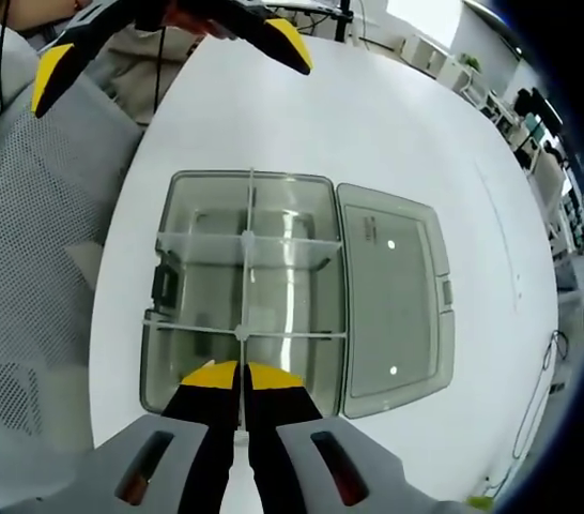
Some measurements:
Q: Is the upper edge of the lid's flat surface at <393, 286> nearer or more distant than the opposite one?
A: more distant
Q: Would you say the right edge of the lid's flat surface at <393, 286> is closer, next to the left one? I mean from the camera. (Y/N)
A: N
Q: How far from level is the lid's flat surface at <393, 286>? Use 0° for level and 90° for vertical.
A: 4 deg
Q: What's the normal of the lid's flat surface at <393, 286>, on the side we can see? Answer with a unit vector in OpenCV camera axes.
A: x=0.23, y=-0.29, z=-0.93
